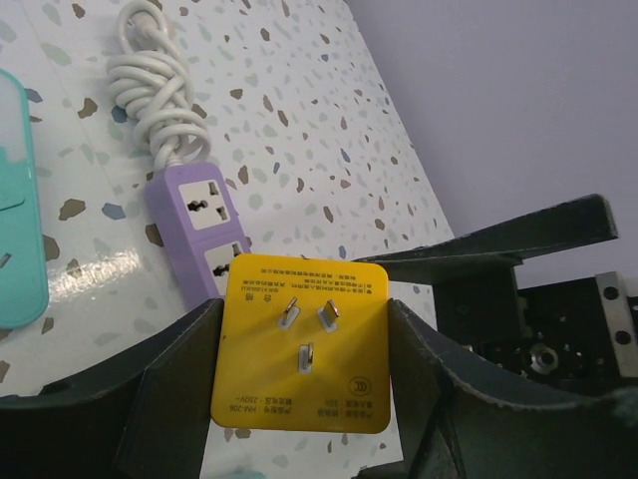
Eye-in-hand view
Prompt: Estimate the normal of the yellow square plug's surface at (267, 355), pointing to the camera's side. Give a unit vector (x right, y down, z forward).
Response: x=0.10, y=-0.33, z=-0.94

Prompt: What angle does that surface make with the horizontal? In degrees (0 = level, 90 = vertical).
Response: 39°

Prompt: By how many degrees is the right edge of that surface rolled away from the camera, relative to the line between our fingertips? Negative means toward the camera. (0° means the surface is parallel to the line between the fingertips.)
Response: 5

